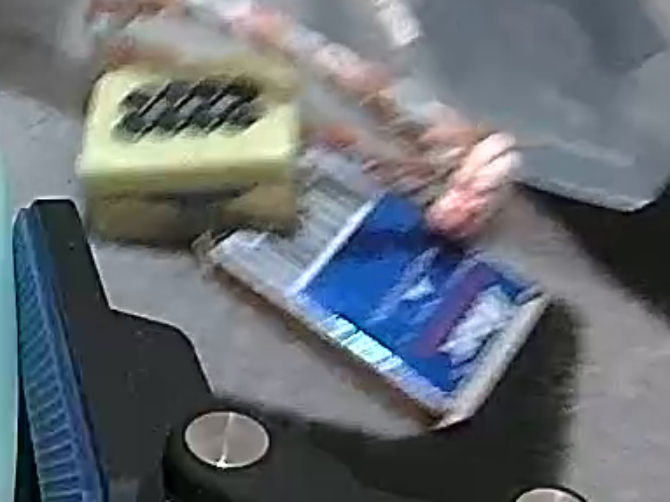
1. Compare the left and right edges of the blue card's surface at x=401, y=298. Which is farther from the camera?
Right.
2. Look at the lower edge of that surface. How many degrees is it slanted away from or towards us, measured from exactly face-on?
Towards by 27 degrees.
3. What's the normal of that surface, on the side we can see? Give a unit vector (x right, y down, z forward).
x=0.15, y=-0.48, z=-0.87
